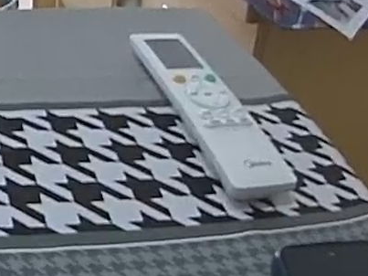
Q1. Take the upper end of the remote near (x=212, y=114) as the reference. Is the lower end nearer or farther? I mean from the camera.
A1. Nearer.

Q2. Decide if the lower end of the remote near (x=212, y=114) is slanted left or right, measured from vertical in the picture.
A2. Right.

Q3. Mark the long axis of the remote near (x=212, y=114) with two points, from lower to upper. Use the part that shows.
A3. (x=274, y=209) and (x=142, y=24)

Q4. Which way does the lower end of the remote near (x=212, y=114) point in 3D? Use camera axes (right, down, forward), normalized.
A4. [0.39, 0.58, -0.71]

